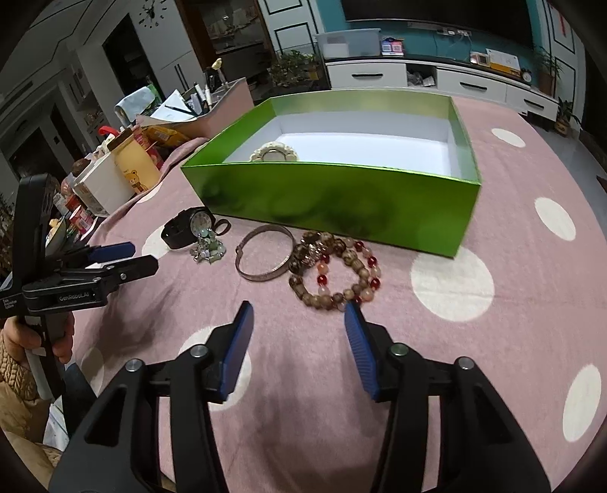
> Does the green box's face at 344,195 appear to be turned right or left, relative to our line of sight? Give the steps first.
Normal (right, down, forward): [-0.40, 0.77, -0.50]
Result: Left
